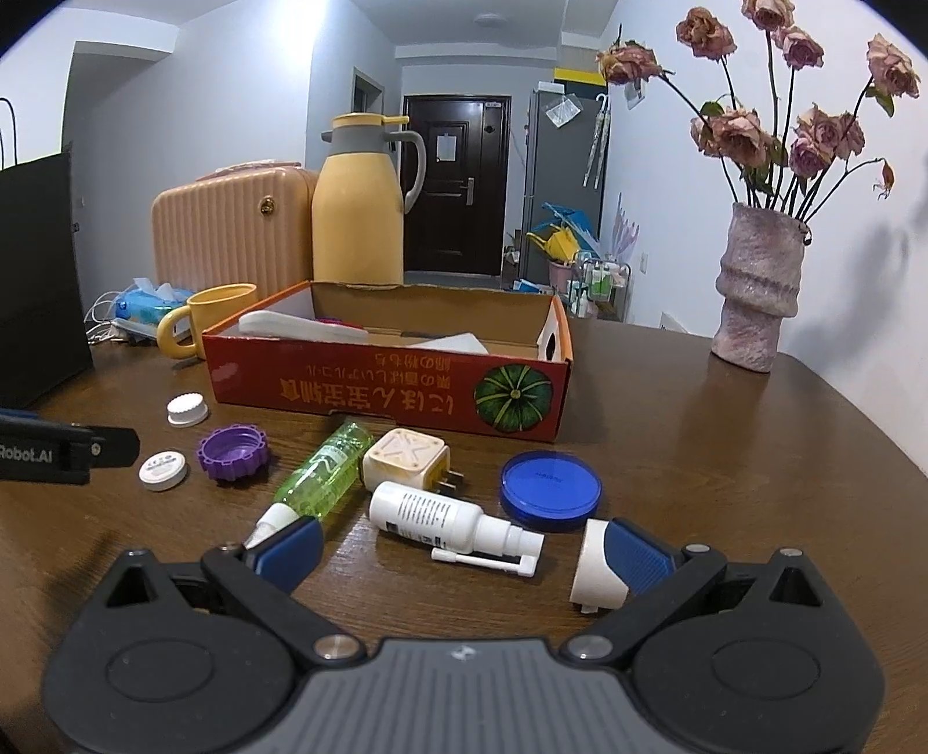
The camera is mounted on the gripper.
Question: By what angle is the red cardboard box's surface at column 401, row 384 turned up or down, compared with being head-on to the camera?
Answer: 29 degrees down

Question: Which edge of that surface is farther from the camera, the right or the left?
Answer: The left edge

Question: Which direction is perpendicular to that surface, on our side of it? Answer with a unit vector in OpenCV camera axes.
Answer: (-0.15, 0.45, -0.88)

